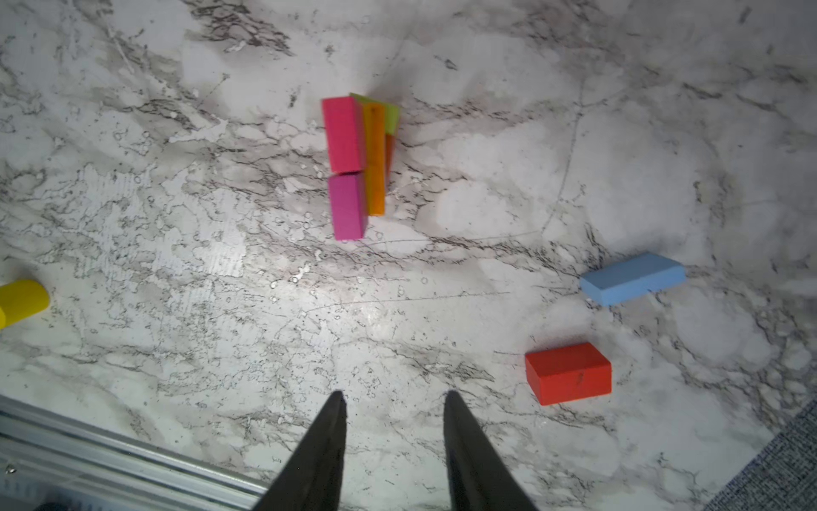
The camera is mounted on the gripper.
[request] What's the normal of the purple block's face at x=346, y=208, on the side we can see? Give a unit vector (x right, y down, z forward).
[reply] (0.01, 0.34, -0.94)
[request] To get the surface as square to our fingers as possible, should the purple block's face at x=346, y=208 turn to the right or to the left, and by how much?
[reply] Turn it 2° right.
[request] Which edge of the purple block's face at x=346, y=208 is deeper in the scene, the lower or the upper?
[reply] Lower.
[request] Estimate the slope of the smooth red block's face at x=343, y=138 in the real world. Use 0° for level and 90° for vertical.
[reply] 1°.
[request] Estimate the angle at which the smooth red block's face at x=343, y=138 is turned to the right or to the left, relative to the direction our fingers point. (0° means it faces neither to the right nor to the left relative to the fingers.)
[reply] 2° left.
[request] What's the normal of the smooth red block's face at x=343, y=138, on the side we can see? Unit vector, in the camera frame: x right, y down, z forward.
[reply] (0.02, 0.33, -0.94)
